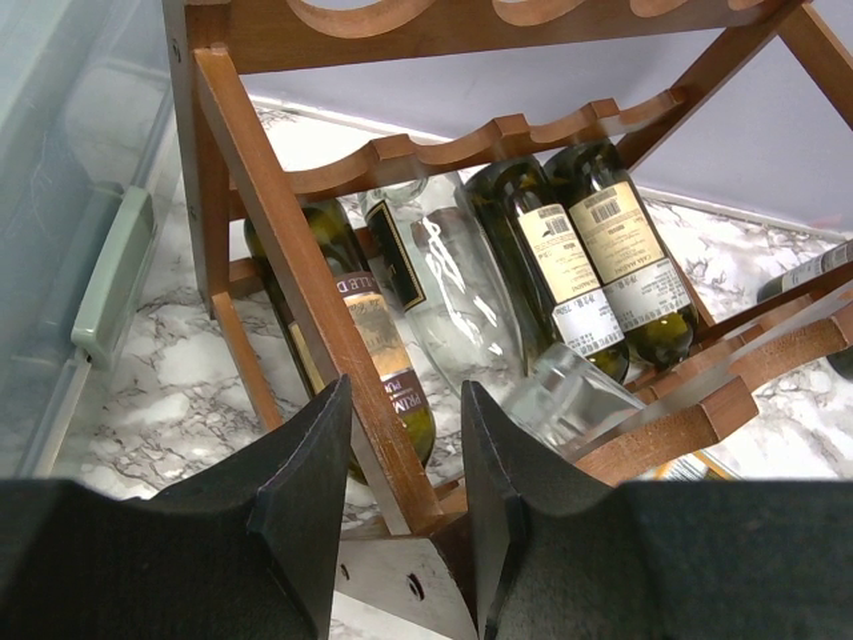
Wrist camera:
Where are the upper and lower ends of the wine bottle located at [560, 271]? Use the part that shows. [506, 160] and [615, 384]
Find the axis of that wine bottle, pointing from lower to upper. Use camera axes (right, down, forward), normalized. x=-0.40, y=-0.90, z=0.15
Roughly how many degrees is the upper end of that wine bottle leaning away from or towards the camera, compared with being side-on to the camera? 8 degrees away
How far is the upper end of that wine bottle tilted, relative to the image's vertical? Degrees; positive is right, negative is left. -26
